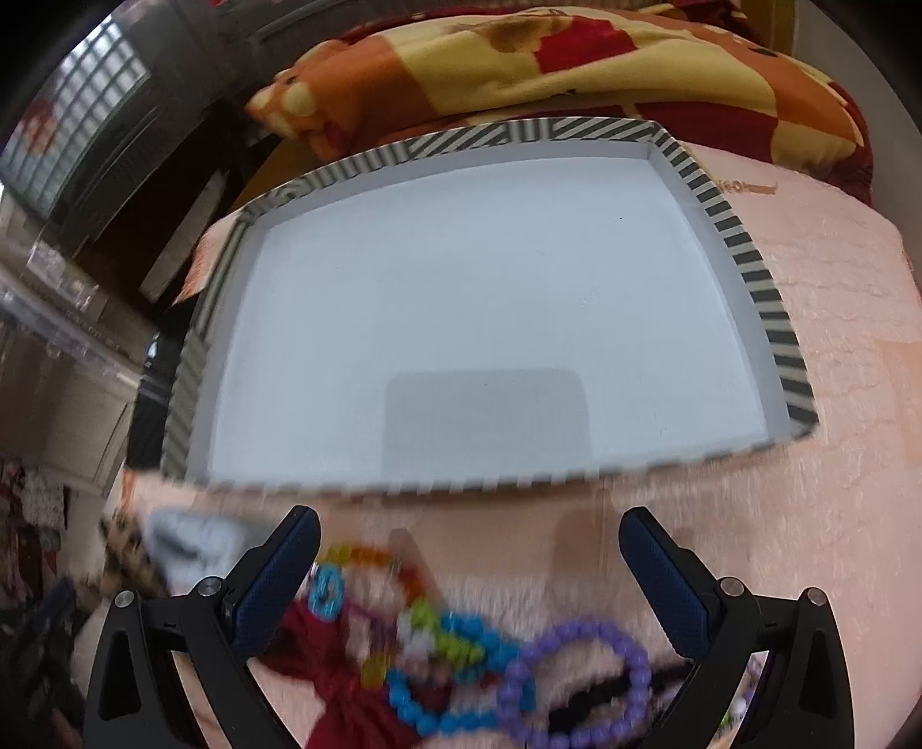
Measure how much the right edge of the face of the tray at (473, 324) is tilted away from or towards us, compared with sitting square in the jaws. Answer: towards by 11 deg
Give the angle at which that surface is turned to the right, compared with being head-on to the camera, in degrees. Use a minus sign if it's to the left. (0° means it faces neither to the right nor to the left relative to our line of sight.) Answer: -12
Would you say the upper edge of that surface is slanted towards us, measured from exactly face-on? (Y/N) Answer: N
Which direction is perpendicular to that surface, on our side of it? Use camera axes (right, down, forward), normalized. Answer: x=-0.21, y=-0.39, z=-0.90
